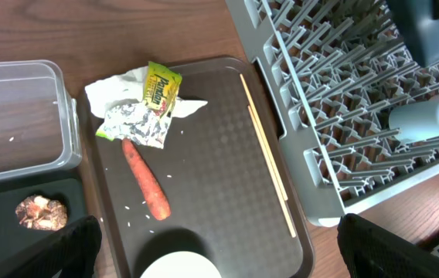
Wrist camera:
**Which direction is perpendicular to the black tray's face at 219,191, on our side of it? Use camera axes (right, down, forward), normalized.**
x=0.24, y=-0.20, z=-0.95

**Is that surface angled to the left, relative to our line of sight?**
No.

